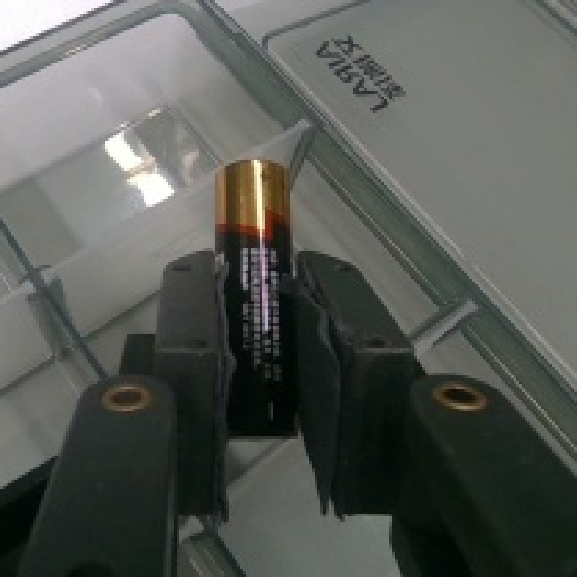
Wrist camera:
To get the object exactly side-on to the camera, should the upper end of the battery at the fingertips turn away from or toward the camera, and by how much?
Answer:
Turn it 9° toward the camera
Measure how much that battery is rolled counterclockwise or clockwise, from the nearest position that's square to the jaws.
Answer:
5° counterclockwise
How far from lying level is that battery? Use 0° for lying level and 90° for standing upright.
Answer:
12°
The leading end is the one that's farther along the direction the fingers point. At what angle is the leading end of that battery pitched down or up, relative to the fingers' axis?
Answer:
60° up
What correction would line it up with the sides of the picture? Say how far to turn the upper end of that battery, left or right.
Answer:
Turn it 5° right
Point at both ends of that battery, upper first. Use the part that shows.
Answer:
(245, 161) and (268, 435)
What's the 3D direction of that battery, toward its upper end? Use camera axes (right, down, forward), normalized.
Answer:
[-0.09, -0.98, 0.15]
